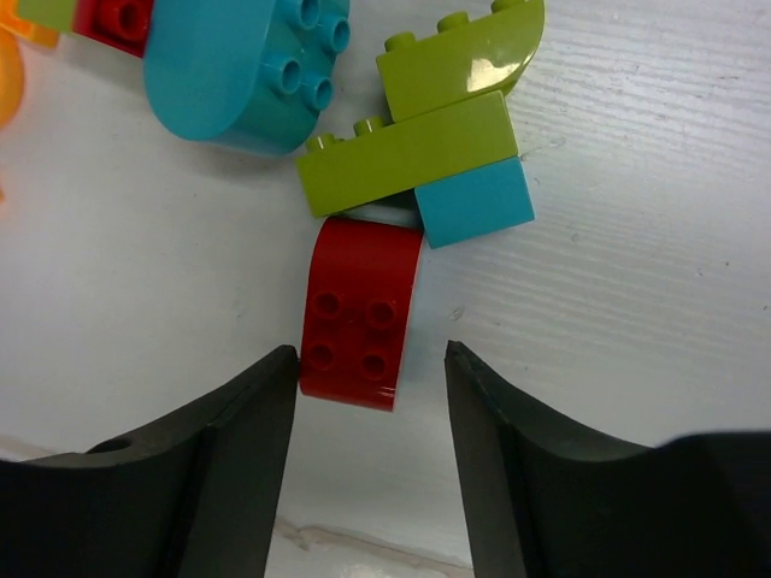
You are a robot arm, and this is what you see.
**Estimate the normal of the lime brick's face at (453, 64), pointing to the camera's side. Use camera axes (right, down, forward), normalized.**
(-0.12, 0.21, -0.97)

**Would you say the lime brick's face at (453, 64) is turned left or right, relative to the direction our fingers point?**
left

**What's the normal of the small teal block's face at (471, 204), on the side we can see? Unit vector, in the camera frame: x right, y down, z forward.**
(-0.11, 0.24, -0.96)

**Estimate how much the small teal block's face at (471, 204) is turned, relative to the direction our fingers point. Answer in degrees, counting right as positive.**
-7

